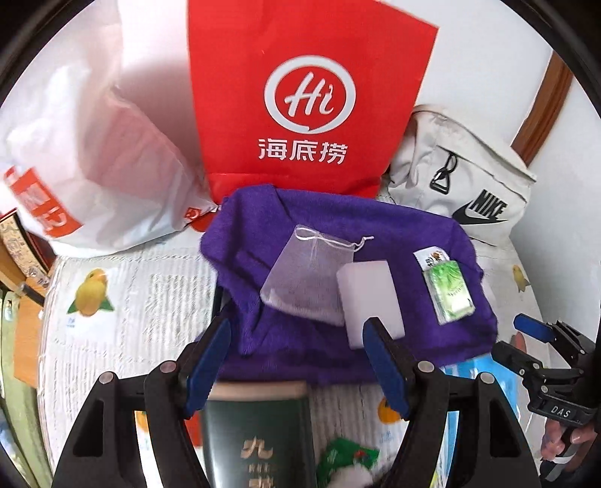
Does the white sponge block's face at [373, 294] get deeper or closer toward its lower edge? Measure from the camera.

Closer.

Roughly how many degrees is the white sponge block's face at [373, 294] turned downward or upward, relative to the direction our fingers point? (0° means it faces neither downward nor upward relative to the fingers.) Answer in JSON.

{"direction": "up", "degrees": 41}

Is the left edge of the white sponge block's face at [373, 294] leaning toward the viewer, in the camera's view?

Yes.

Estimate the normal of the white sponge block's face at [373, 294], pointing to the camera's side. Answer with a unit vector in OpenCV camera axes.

x=0.18, y=-0.49, z=-0.85

